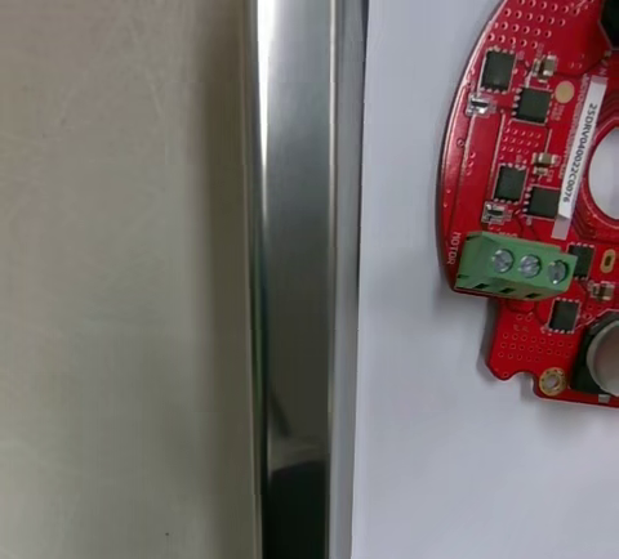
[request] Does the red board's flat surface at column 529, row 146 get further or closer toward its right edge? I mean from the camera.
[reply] further
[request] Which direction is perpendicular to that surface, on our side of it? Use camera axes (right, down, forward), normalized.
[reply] x=0.13, y=0.03, z=-0.99
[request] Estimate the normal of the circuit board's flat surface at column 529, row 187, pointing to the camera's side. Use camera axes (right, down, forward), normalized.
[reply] x=0.12, y=0.03, z=-0.99
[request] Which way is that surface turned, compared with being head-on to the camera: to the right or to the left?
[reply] to the right
